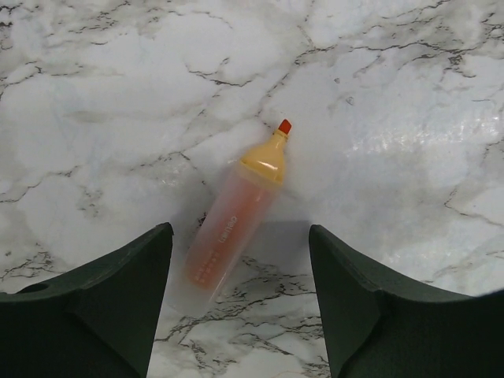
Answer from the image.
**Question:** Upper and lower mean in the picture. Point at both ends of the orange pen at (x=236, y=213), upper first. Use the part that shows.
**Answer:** (x=288, y=121) and (x=181, y=311)

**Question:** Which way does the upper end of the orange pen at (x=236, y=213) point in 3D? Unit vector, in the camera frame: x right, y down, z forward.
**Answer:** x=0.48, y=-0.86, z=-0.15

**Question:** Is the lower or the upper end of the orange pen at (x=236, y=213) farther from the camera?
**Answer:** the lower end

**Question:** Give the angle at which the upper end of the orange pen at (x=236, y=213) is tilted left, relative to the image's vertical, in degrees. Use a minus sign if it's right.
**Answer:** -29

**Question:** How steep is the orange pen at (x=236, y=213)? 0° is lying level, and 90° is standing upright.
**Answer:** 0 degrees

